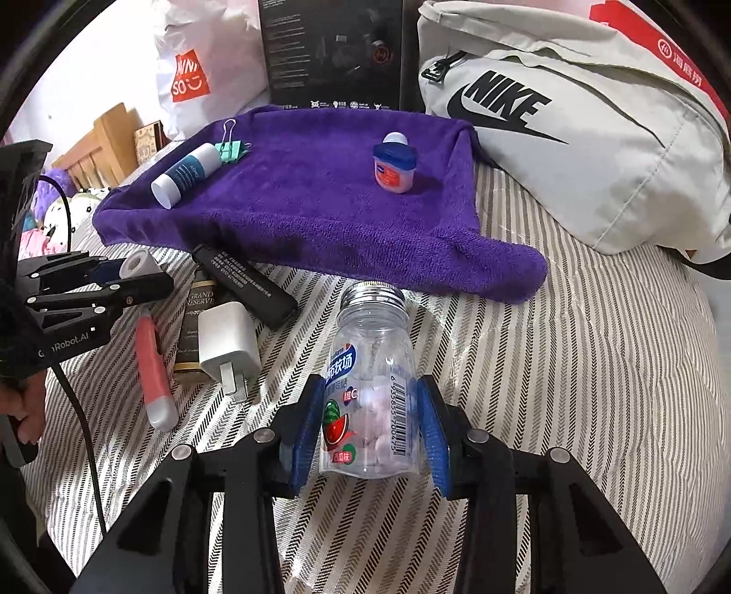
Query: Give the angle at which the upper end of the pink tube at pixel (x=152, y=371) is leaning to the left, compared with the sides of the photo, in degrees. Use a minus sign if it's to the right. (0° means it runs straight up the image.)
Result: 12
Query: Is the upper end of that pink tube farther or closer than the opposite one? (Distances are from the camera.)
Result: farther
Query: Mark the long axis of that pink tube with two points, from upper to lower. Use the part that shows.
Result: (x=142, y=308) and (x=169, y=432)
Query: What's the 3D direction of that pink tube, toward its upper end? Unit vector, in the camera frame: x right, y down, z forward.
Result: (-0.60, -0.62, 0.50)
